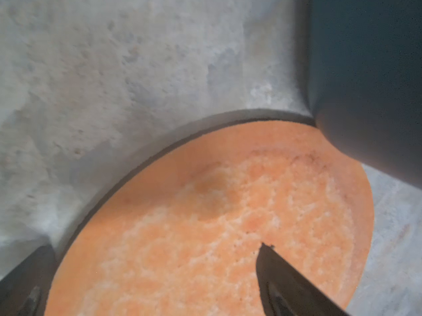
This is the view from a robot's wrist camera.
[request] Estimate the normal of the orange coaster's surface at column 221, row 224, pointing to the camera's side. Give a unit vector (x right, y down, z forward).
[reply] (0.47, 0.39, -0.79)
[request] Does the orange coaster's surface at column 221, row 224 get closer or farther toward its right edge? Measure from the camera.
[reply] farther
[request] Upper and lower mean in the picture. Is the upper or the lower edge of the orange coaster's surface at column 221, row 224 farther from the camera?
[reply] lower
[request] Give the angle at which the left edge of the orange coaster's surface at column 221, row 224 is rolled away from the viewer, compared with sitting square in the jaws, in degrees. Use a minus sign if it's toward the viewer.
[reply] -16
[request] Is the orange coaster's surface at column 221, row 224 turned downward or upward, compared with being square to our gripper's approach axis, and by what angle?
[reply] up by 11 degrees
